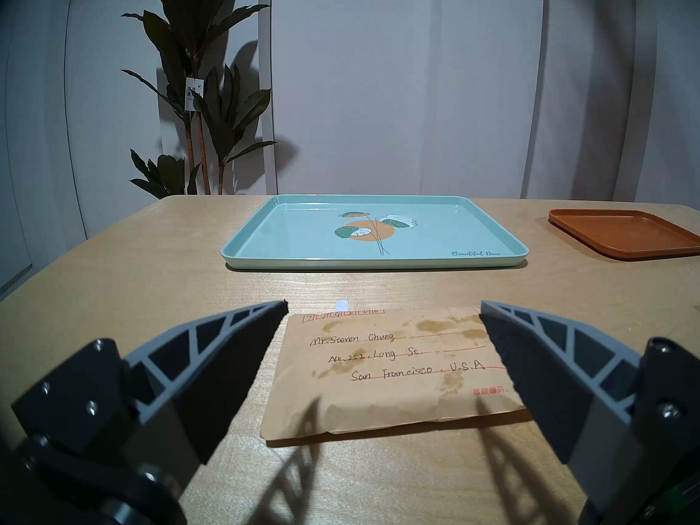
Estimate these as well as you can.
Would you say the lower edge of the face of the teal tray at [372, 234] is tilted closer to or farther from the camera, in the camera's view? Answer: Closer to the camera.
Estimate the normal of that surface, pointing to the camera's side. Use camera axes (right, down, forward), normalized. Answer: [-0.02, -0.88, -0.48]
